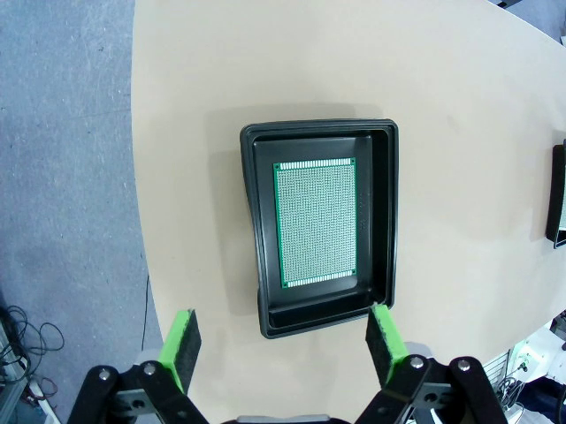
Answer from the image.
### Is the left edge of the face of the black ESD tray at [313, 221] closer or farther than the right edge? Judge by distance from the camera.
Closer

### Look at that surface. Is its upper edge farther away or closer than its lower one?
Closer

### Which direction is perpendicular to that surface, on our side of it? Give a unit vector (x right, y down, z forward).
x=0.26, y=0.22, z=-0.94

